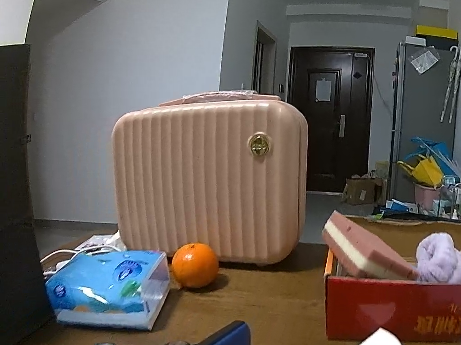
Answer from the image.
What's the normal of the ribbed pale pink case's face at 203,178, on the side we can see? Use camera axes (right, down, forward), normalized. (-0.34, 0.13, -0.93)
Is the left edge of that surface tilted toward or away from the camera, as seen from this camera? Away.
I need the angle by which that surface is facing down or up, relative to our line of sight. 9 degrees down.
